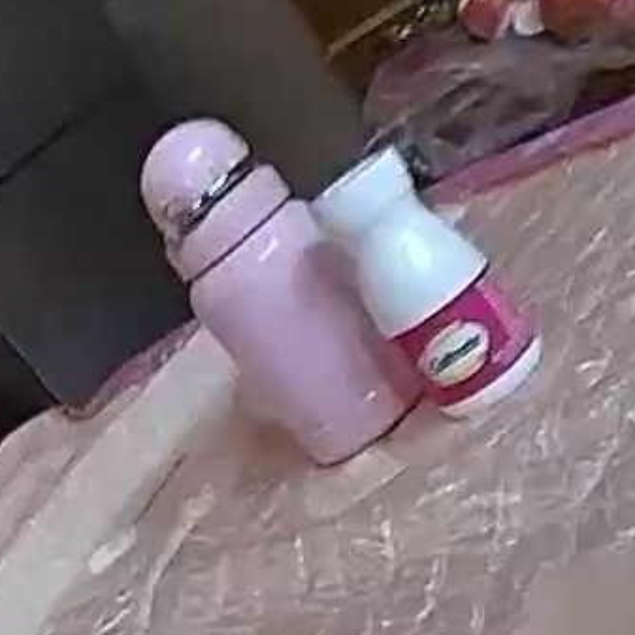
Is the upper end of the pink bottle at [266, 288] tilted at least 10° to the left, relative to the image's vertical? yes
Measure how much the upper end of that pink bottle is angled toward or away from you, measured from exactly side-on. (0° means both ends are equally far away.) toward me by 4°
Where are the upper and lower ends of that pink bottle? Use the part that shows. [166, 132] and [372, 443]
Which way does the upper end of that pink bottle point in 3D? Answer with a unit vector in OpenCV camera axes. x=-0.57, y=-0.81, z=-0.11
